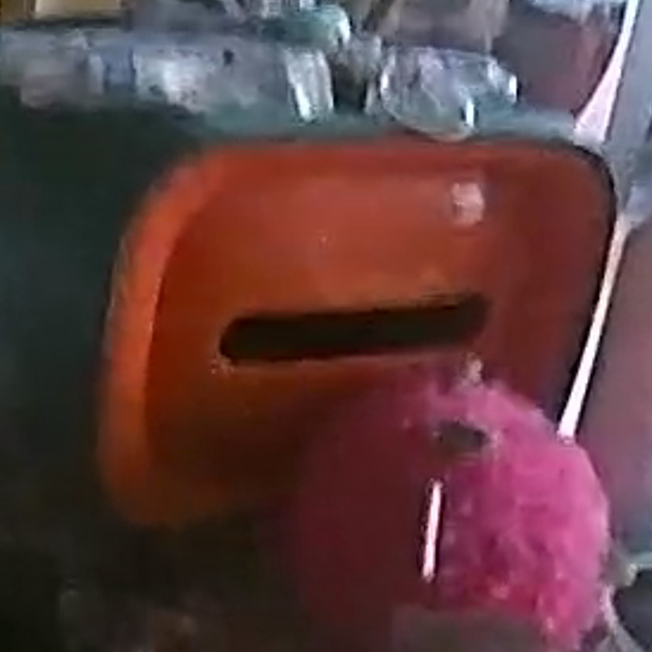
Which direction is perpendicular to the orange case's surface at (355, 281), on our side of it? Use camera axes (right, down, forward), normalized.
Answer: (0.56, 0.36, -0.75)
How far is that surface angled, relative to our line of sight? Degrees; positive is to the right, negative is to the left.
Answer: 37
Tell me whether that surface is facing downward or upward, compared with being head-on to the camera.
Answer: Downward
